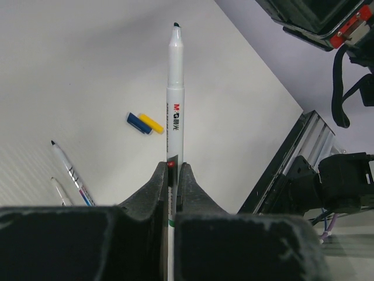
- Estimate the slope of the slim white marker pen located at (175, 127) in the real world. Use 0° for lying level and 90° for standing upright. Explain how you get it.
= Ends: upper (177, 23); lower (172, 226)
Axis, lower to upper (right, down, forward): [0.04, -0.95, -0.30]
Up: [0.48, -0.37, -0.80]
Result: 37°
